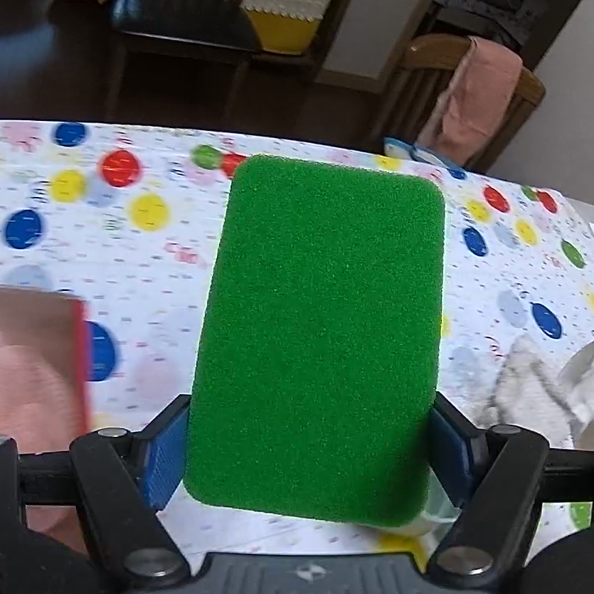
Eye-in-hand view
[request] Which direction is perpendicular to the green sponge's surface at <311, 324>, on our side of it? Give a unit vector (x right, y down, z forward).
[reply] [-0.04, -0.20, -0.98]
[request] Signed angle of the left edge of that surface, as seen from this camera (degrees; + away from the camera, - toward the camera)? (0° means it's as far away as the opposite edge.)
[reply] 1
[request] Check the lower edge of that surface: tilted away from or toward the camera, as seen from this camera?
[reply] toward
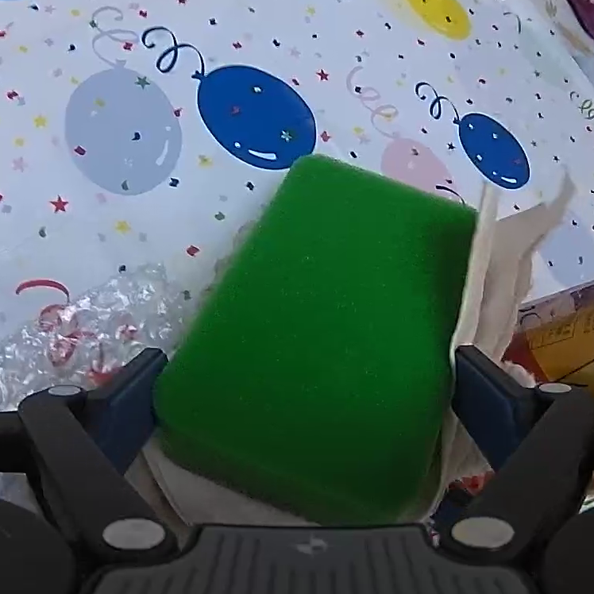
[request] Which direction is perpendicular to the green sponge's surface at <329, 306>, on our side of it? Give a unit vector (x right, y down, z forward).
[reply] [0.07, -0.56, -0.82]
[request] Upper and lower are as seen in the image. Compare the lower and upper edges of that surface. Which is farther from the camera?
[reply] upper
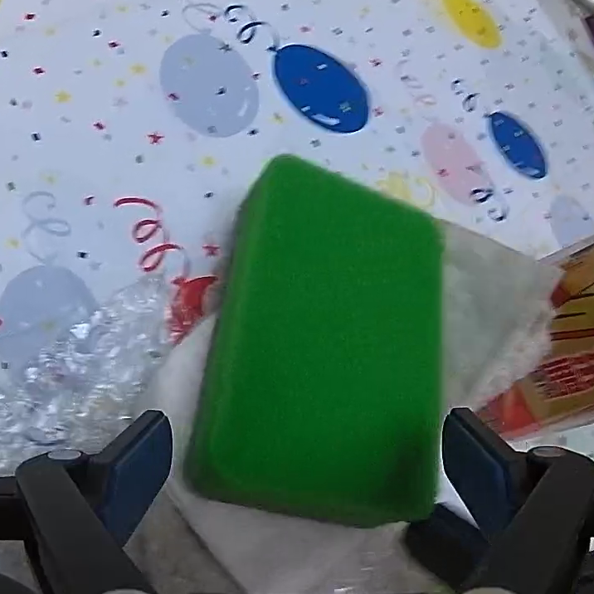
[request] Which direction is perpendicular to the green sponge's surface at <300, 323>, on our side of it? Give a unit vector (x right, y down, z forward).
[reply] [0.22, -0.49, -0.84]
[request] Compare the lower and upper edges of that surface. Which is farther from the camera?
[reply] upper
